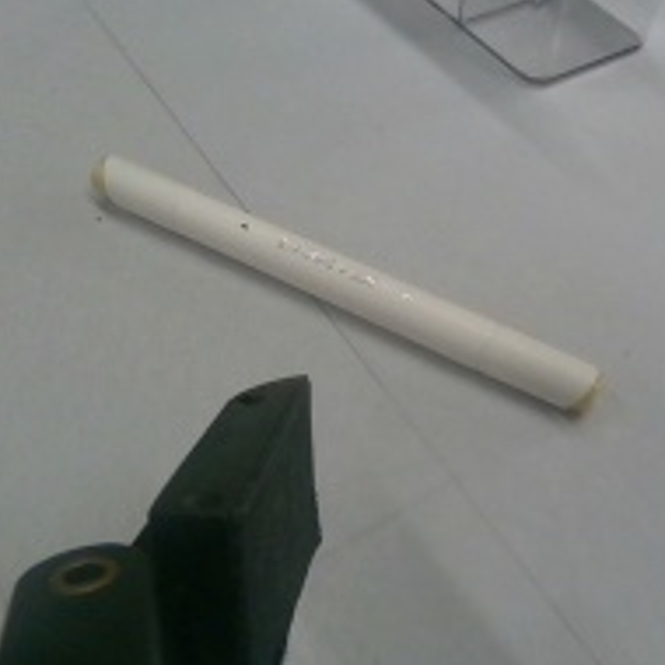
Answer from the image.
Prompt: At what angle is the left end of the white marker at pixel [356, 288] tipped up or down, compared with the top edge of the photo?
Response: 24° up

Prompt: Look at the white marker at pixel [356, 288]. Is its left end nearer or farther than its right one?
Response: farther

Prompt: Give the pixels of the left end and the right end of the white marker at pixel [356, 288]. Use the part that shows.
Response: [92, 172] and [596, 394]

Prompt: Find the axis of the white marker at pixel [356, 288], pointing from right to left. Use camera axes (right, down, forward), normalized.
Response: x=-0.87, y=-0.39, z=0.31

